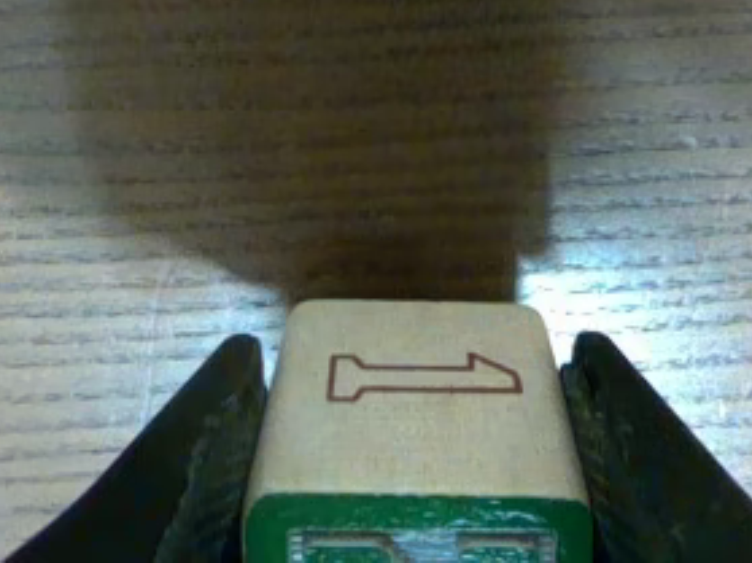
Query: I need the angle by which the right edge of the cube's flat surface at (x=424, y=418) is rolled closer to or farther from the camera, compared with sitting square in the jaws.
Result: 1 degree farther from the camera.
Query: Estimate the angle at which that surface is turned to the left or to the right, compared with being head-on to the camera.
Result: 4 degrees to the right.
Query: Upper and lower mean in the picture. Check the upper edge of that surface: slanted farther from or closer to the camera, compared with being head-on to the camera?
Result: Farther from the camera.
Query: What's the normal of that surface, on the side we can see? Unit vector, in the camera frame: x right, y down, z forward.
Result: [0.02, -0.81, -0.58]
